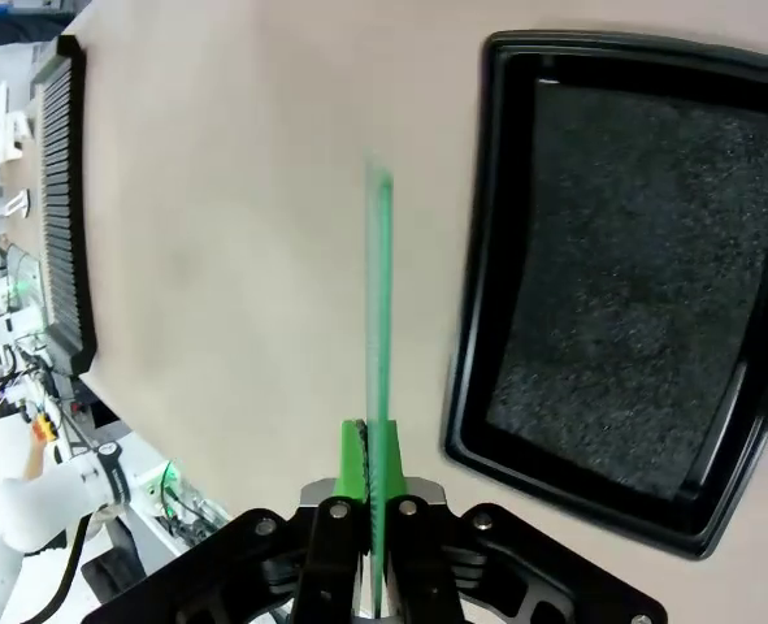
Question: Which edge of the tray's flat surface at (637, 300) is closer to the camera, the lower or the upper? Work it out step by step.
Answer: Normal (right, down, forward): (-0.62, 0.18, -0.77)
Result: upper

